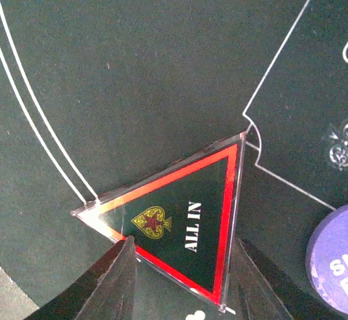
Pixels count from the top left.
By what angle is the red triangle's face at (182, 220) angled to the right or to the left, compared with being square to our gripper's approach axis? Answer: Left by 3°
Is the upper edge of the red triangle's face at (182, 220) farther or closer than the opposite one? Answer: Closer
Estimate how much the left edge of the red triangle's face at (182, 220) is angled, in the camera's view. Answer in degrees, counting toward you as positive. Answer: -3
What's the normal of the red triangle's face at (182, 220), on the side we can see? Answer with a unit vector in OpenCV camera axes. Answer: [-0.08, 0.19, -0.98]
